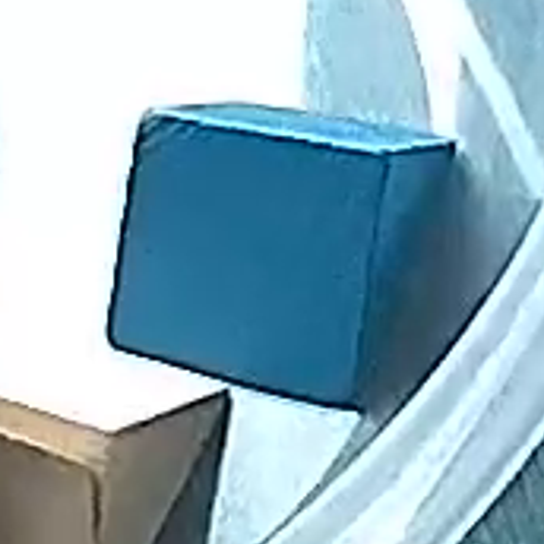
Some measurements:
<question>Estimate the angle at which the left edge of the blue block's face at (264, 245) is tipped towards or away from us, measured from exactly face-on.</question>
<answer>21 degrees away</answer>
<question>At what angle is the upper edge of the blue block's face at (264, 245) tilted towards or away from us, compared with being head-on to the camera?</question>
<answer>5 degrees towards</answer>
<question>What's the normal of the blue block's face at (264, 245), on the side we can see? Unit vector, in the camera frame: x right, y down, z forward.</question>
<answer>(-0.35, 0.10, -0.93)</answer>
